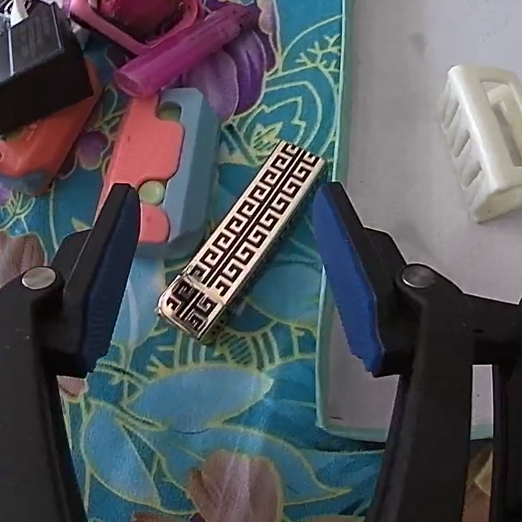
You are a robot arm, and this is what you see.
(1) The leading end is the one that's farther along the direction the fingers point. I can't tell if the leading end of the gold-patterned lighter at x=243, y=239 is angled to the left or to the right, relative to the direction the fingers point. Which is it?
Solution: right
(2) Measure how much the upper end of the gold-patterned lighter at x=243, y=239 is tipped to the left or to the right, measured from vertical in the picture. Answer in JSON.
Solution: {"direction": "right", "degrees": 36}
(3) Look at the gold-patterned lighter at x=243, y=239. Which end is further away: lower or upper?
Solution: upper
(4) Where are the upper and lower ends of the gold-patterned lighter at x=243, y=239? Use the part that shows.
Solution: x=306, y=147 and x=177, y=327
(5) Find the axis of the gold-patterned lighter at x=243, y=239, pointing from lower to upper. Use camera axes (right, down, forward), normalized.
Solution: (0.55, -0.82, 0.19)
